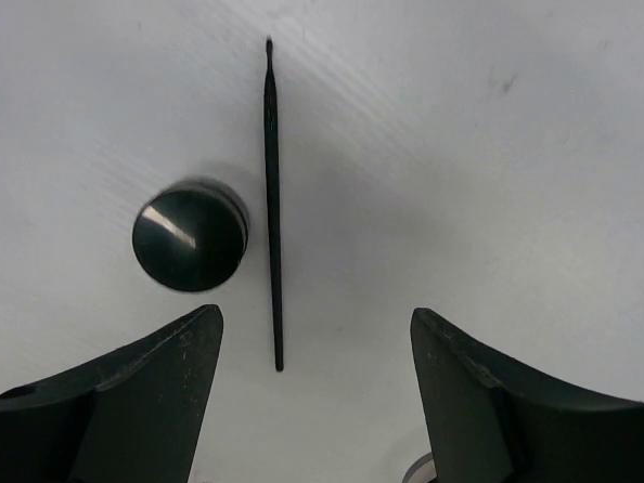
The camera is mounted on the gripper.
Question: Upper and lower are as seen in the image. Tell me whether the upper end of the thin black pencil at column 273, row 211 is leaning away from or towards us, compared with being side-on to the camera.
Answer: towards

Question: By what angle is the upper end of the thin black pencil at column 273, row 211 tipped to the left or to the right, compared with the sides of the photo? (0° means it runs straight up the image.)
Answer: 2° left

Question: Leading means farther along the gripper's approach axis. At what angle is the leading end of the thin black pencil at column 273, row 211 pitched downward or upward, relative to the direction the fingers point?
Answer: 59° up

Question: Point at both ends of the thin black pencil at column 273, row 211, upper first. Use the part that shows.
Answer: column 268, row 37 and column 279, row 371

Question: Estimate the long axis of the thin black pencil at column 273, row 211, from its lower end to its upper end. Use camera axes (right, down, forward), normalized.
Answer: [0.00, -0.96, -0.28]

